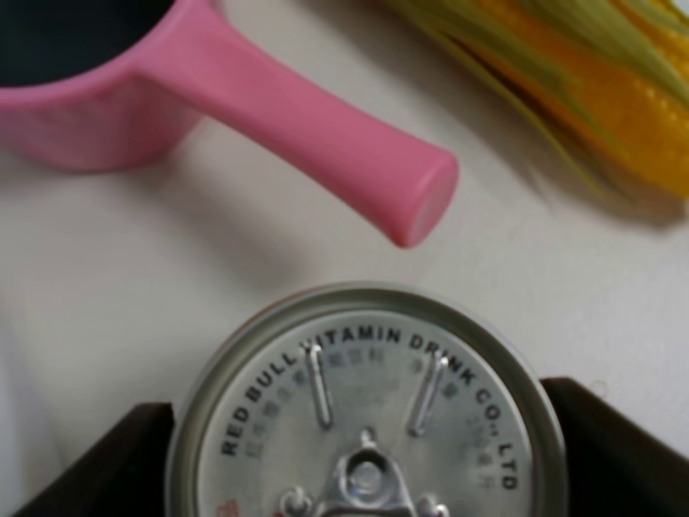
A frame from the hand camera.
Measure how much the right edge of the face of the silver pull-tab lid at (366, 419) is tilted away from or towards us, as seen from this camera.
4 deg away from us
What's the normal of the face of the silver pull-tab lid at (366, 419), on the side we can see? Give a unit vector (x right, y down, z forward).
(0.03, -0.20, -0.98)
